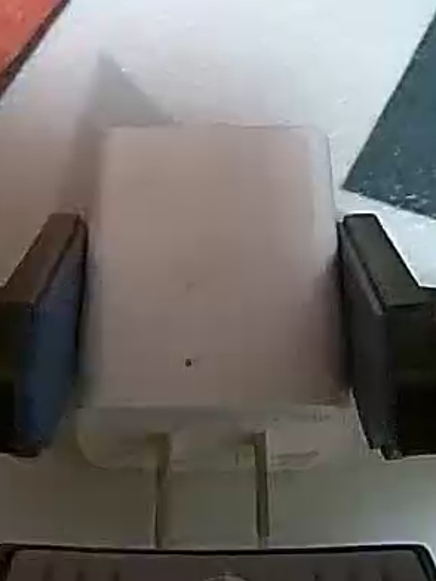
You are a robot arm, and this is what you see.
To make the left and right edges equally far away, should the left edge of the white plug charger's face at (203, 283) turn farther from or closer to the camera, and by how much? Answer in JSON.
{"turn": "closer", "degrees": 3}

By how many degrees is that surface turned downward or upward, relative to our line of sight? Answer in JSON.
{"direction": "up", "degrees": 27}

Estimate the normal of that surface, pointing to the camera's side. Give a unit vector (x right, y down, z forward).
x=-0.03, y=-0.45, z=-0.89

